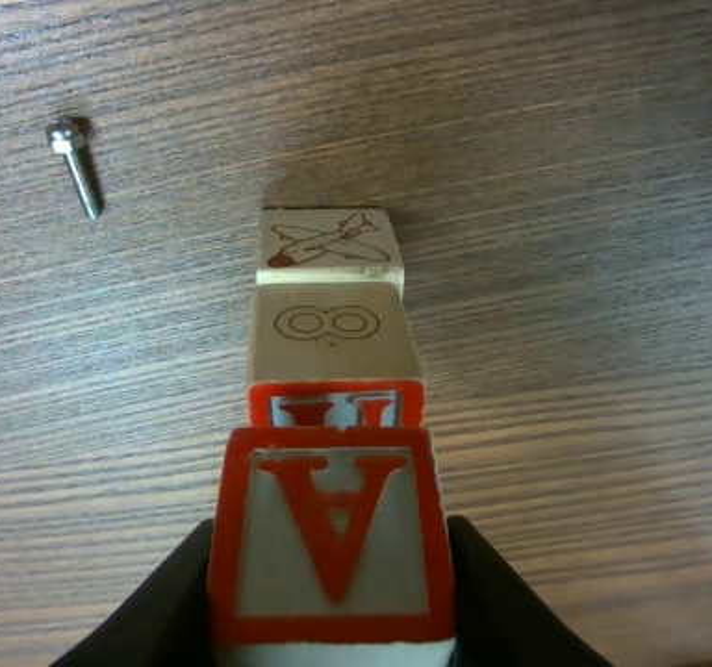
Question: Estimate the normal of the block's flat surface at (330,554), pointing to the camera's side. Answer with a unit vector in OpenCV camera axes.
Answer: x=0.03, y=-0.62, z=-0.78

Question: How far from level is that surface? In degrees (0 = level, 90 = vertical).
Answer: 74 degrees

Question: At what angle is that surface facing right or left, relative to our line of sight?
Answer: 0 degrees

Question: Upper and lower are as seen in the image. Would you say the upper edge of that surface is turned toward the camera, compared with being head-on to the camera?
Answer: No

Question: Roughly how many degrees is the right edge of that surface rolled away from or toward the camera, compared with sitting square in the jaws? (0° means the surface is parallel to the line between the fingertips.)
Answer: Away by 1 degree

